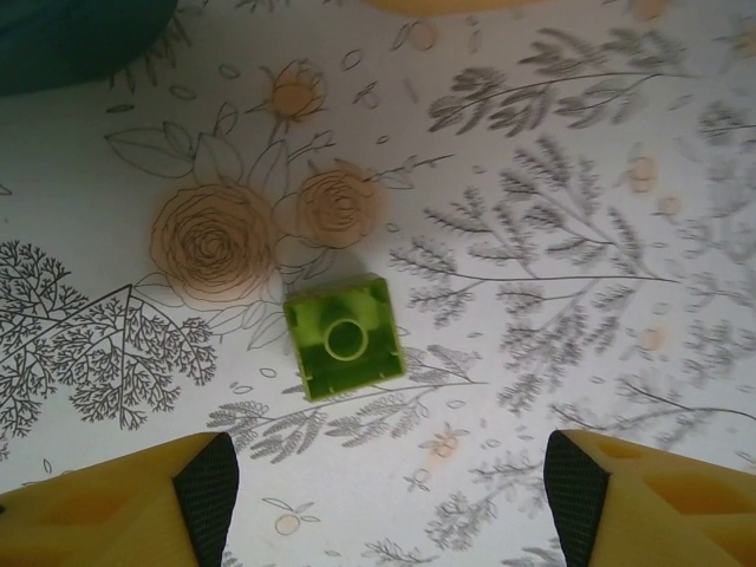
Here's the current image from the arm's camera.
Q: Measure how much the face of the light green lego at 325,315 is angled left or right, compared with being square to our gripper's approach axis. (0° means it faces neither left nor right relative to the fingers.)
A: right by 14 deg
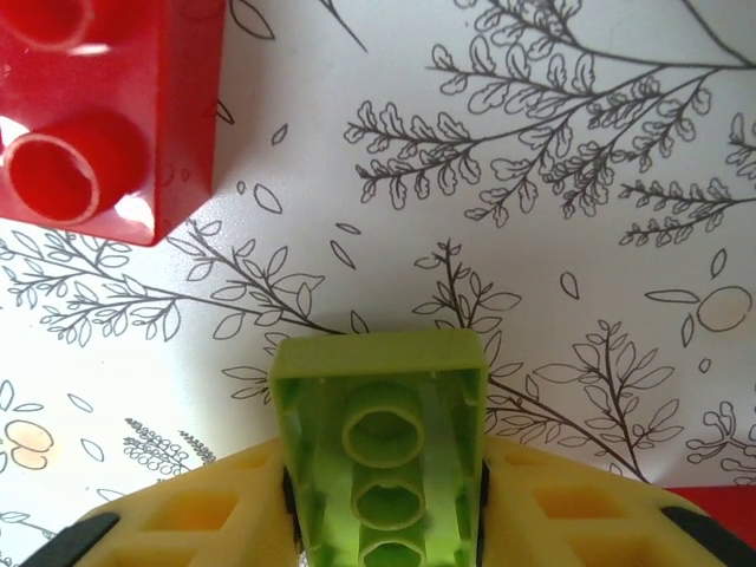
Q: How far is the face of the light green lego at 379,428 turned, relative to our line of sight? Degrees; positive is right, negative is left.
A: -1
